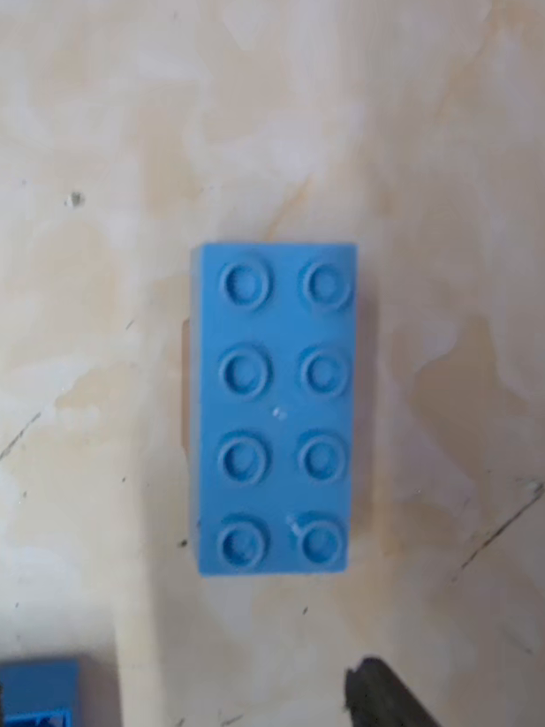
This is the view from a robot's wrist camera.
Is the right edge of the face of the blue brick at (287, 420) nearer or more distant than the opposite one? more distant
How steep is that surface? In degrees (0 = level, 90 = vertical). 2°
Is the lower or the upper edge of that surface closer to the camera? the upper edge
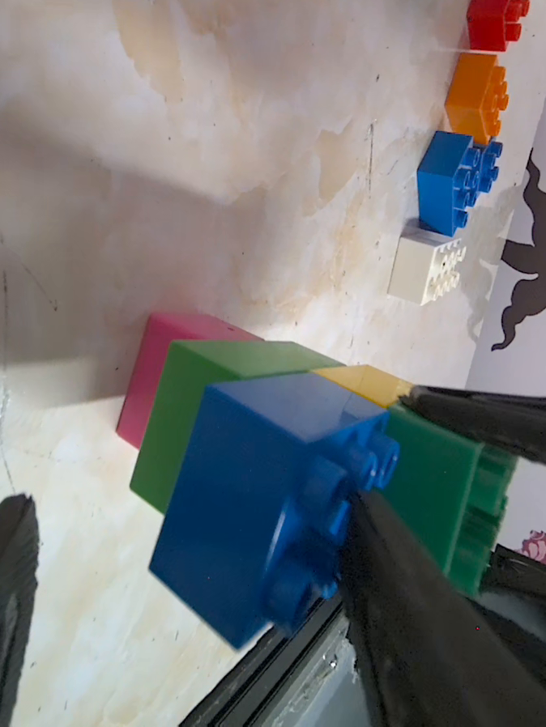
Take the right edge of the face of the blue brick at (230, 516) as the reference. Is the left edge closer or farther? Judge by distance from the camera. farther
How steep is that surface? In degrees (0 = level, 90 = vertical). 90°
